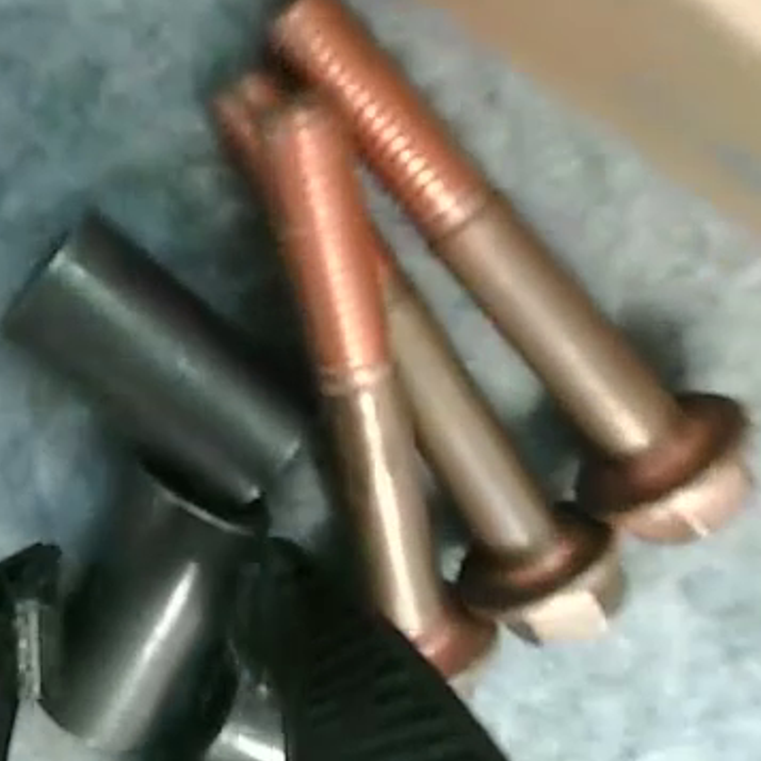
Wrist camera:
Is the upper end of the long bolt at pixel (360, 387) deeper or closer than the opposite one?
closer
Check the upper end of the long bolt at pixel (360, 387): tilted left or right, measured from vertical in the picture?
left
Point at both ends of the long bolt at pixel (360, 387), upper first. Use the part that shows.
(293, 102) and (431, 681)
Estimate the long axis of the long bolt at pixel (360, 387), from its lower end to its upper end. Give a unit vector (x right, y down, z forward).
[-0.20, -0.91, -0.35]
